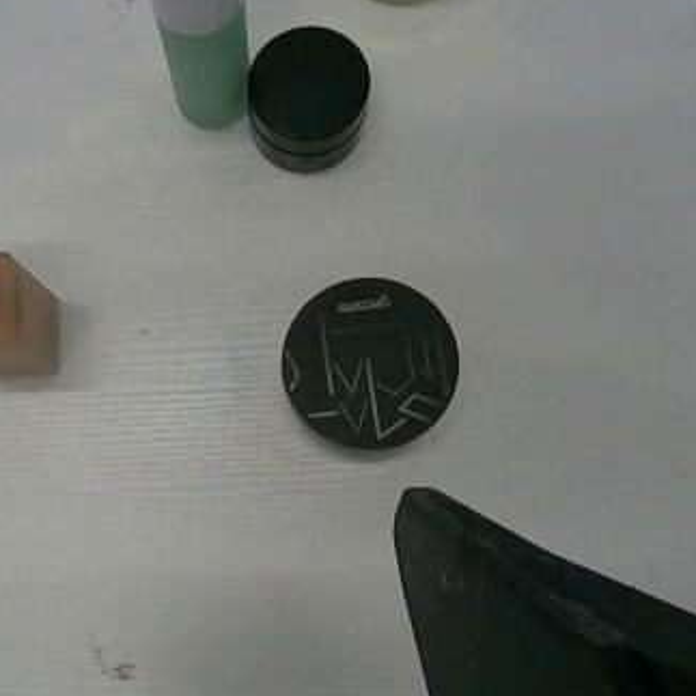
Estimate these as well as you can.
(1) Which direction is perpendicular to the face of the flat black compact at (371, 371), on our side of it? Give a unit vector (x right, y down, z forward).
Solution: x=0.08, y=-0.20, z=-0.98
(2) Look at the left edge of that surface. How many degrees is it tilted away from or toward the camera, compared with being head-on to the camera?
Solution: Toward the camera by 6°.
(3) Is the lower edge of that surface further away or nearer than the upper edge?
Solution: Nearer.
